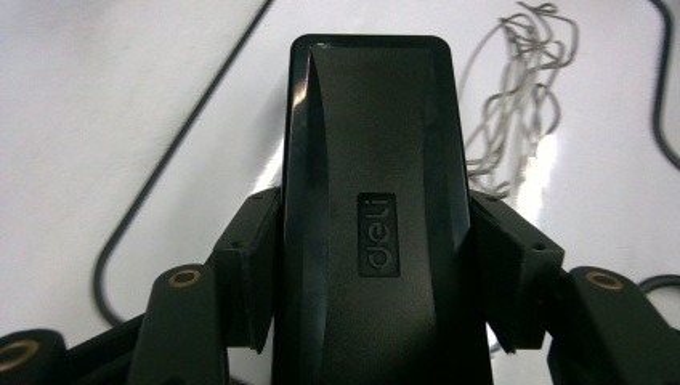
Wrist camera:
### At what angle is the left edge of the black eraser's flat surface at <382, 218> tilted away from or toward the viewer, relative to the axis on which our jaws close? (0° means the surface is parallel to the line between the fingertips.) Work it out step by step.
Normal (right, down, forward): (0.02, -0.32, -0.95)
Line between the fingertips: (1.00, 0.00, 0.00)
Result: 1 degree toward

